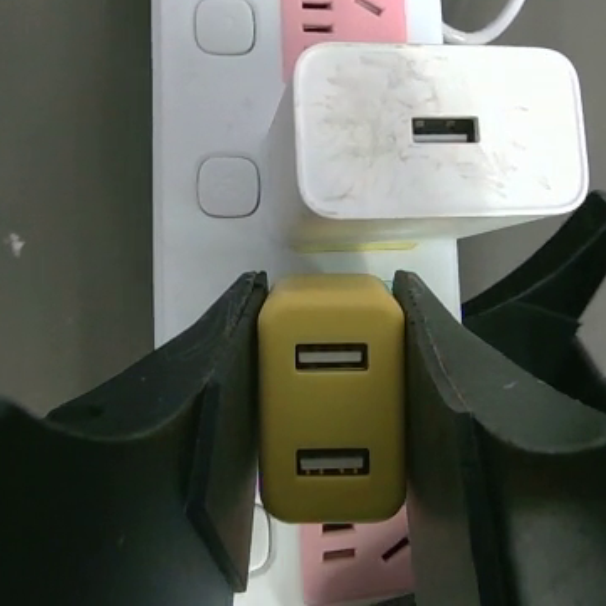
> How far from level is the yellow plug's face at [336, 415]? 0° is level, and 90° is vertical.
34 deg
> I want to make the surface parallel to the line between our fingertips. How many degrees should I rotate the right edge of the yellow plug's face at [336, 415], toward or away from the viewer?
turn it 7 deg toward the viewer
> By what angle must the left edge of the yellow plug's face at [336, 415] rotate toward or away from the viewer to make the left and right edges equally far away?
turn it 7 deg away from the viewer
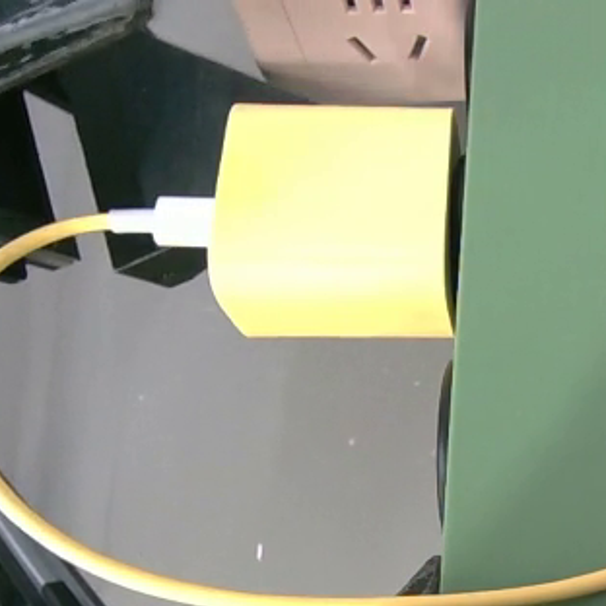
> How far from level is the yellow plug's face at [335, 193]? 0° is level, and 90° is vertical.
41 deg
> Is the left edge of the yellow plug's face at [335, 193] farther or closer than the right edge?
farther
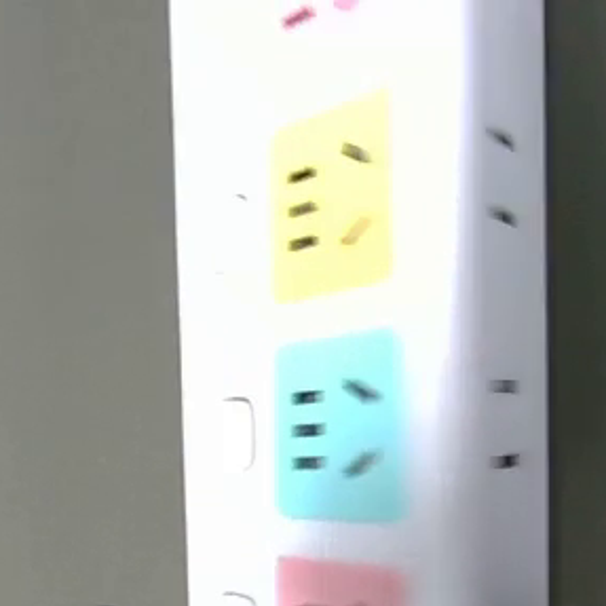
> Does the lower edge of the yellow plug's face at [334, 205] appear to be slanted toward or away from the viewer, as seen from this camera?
toward
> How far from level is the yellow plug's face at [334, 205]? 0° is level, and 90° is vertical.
15 deg
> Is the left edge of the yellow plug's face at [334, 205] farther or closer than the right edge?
farther
